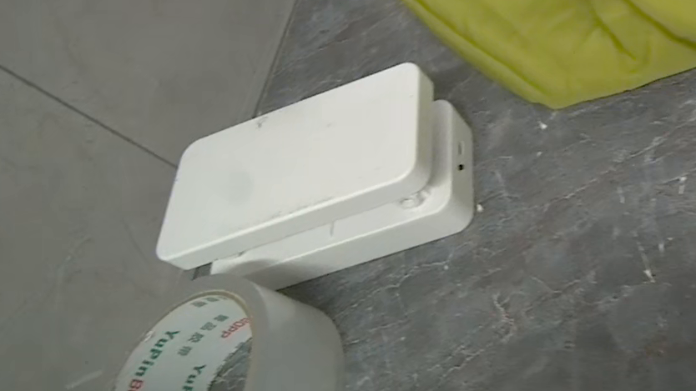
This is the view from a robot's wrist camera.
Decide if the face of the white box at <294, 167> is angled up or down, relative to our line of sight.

Up

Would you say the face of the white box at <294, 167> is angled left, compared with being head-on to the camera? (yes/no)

Yes

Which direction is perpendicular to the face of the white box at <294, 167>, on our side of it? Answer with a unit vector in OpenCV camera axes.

(-0.61, -0.45, -0.65)

